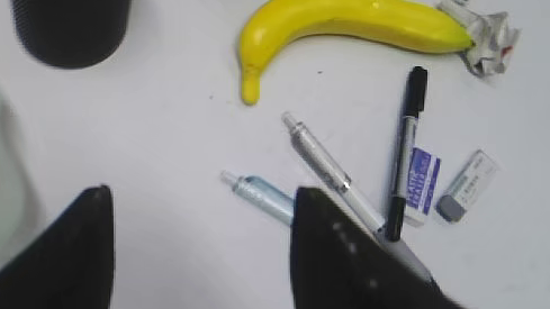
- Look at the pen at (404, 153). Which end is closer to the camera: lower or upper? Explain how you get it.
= Ends: lower (390, 241); upper (418, 66)
Axis, upper to lower (right, down, forward): x=-0.27, y=0.83, z=-0.49
Result: the lower end
